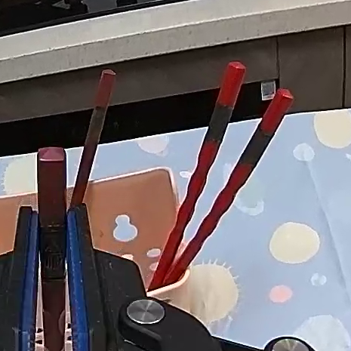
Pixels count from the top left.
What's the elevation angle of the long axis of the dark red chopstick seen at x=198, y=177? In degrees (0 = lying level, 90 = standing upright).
64°
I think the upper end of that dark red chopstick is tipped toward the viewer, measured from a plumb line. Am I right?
no
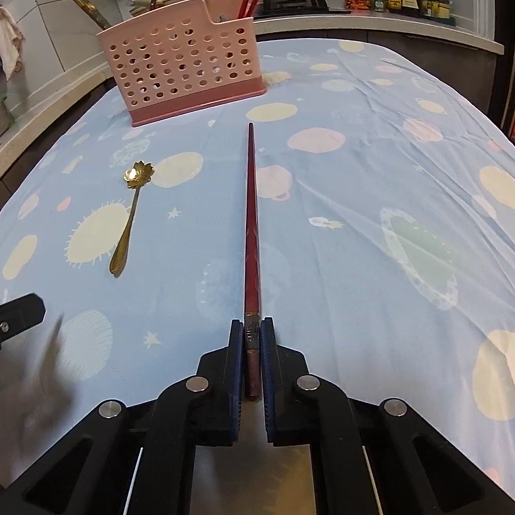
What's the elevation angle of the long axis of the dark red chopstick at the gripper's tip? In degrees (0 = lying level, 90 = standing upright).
1°
